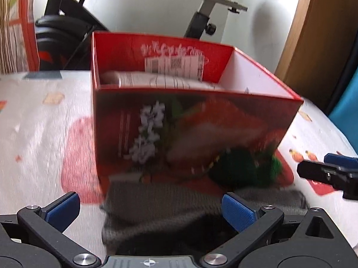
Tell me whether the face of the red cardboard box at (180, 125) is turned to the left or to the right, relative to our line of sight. Right.
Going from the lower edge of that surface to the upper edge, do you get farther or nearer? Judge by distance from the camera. Nearer.
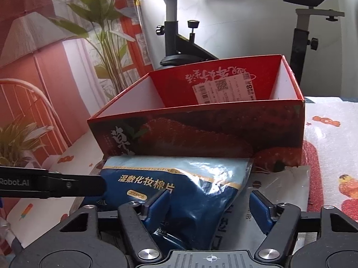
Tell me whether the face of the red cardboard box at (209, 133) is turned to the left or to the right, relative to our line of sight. Left.
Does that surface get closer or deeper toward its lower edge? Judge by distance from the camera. Deeper.
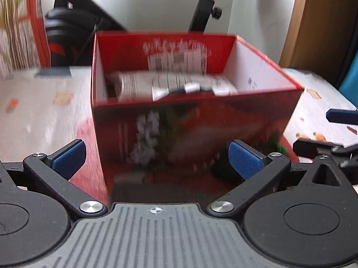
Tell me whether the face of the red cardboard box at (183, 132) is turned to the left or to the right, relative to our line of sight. Right.
